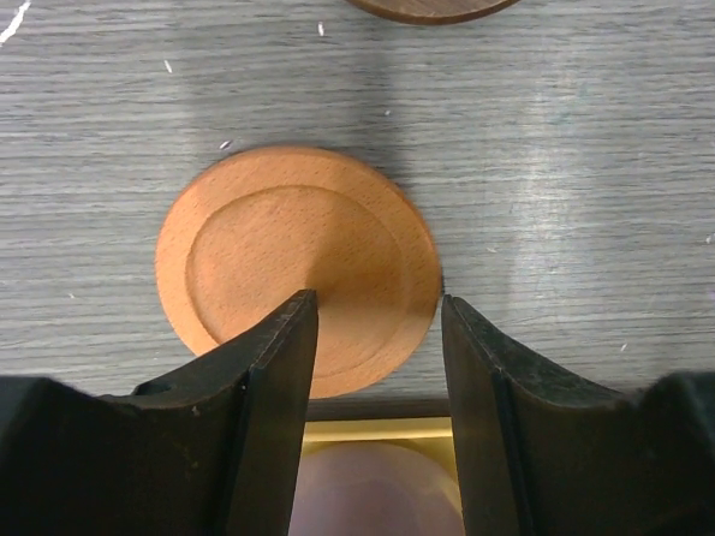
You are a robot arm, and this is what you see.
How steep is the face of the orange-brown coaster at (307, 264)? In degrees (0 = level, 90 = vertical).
1 degree
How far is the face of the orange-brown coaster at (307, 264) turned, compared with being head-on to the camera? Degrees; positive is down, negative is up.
27
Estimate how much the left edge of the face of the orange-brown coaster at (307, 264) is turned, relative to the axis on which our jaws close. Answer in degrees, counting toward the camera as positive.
1
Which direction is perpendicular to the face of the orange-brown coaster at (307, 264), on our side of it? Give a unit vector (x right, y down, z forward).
[-0.03, 0.45, -0.89]
